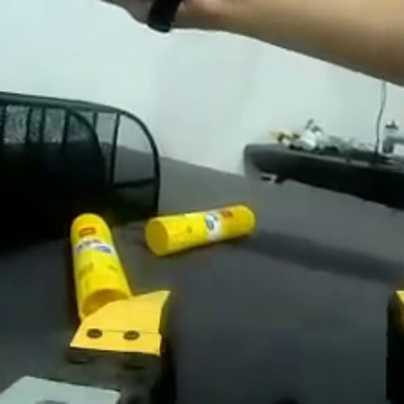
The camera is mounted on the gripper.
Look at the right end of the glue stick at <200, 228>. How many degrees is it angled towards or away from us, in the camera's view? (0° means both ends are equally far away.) Away from us by 44°
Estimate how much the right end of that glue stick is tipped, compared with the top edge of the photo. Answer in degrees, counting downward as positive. -10
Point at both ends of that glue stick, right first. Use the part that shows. <254, 217> and <145, 237>
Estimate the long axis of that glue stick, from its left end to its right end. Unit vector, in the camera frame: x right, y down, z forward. (0.71, -0.09, 0.69)
